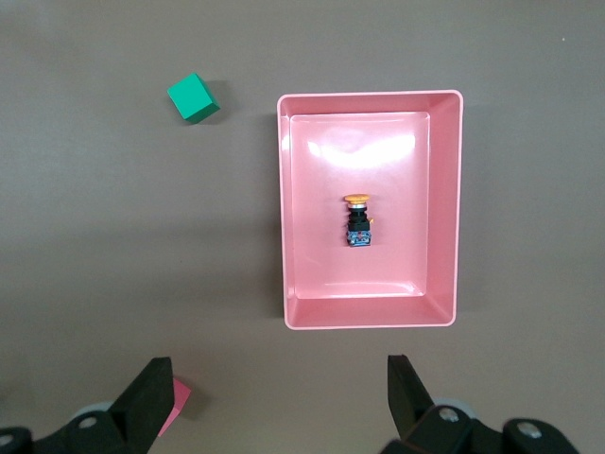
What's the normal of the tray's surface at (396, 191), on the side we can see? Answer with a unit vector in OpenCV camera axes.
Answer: (-0.03, 0.16, -0.99)
